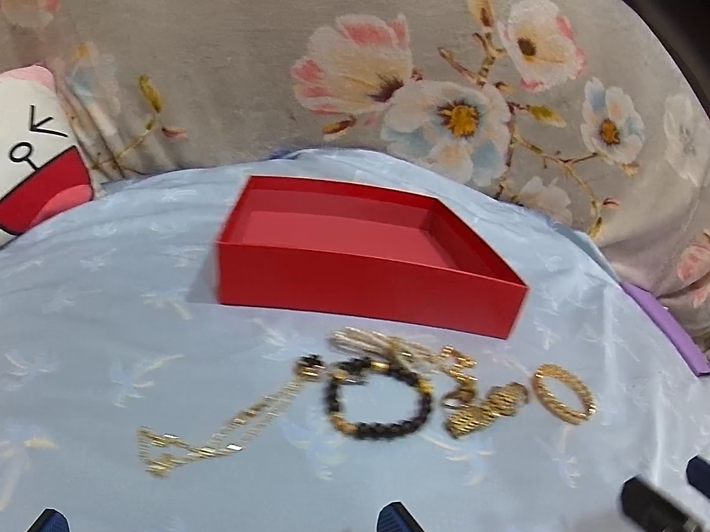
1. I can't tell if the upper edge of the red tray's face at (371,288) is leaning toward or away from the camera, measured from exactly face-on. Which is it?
toward the camera
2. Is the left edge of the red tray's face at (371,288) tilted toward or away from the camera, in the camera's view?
toward the camera
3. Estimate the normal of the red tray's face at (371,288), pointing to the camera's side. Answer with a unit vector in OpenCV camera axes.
x=0.13, y=0.41, z=-0.90
